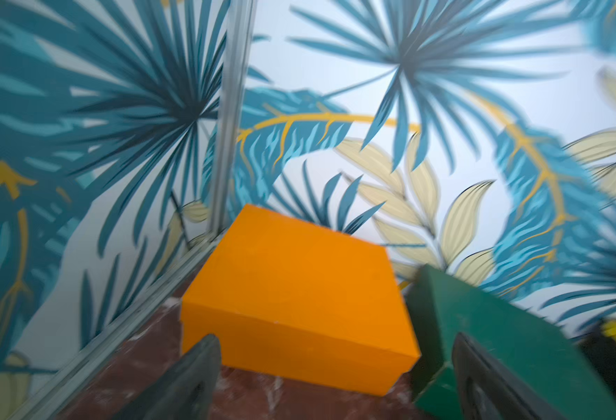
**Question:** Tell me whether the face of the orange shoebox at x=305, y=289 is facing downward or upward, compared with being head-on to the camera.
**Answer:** up

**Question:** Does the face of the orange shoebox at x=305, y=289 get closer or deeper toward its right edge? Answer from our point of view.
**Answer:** deeper

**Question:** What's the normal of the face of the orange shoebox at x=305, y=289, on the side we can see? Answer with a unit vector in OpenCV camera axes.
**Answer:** (0.29, -0.82, -0.49)

